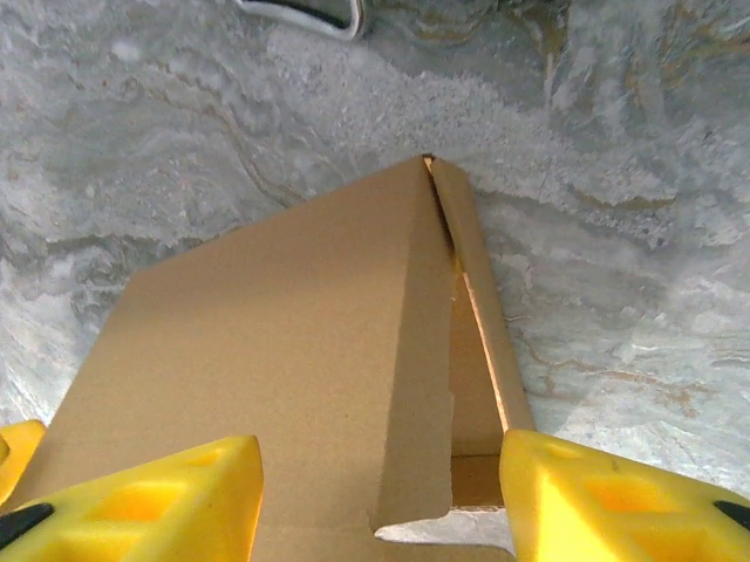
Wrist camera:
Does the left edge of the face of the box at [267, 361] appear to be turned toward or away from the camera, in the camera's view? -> away
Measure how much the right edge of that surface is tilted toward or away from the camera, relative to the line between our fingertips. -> toward by 31 deg
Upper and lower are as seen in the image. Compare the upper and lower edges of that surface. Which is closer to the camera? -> lower
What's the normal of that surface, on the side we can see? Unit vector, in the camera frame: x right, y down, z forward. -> (-0.54, -0.55, -0.64)
